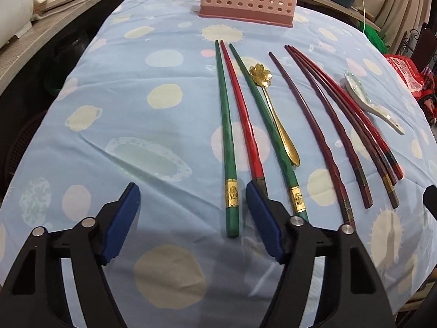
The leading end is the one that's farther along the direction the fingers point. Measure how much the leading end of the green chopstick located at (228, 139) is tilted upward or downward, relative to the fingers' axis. Upward by 39 degrees.
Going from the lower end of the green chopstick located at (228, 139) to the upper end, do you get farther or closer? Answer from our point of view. Farther.
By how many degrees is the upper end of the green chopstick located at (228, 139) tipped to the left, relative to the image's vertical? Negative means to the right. 5
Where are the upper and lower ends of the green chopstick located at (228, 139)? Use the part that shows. (216, 40) and (232, 237)
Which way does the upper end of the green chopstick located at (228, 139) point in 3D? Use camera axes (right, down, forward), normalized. [-0.04, -0.90, 0.44]
